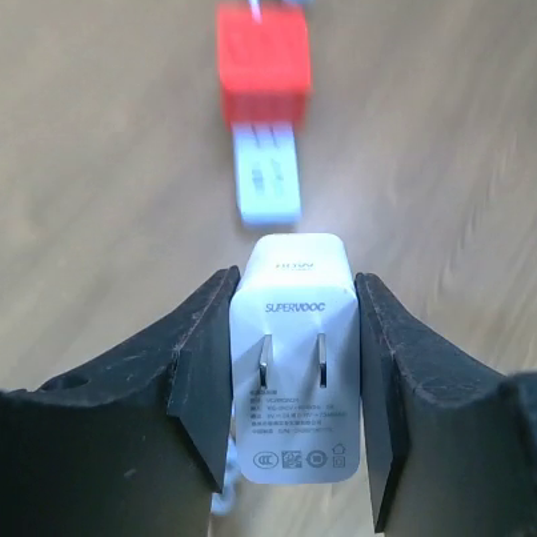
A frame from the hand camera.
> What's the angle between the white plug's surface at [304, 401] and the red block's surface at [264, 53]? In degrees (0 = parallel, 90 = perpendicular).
32°
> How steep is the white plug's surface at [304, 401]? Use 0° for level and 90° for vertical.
33°
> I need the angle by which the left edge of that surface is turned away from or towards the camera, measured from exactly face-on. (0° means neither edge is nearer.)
0°
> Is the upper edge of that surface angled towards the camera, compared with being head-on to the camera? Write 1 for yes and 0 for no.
1
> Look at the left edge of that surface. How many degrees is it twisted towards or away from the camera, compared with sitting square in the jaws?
2° towards
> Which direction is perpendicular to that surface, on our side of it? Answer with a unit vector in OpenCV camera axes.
[-0.06, 0.29, -0.95]
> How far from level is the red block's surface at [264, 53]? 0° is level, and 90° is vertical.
1°
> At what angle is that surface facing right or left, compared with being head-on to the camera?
3° right
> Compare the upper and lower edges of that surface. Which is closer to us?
Lower
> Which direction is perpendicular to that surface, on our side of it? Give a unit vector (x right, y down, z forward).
[0.03, -0.25, -0.97]
